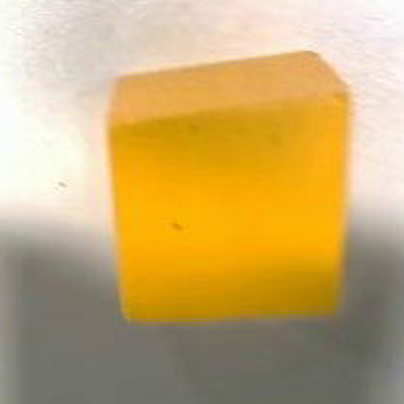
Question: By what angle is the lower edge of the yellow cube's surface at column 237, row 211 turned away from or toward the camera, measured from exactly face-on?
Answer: Away from the camera by 21°

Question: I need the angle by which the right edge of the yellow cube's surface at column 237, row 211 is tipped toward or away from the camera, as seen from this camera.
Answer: Away from the camera by 6°

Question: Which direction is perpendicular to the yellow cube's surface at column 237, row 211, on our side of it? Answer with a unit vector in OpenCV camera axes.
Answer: [0.07, 0.34, -0.94]

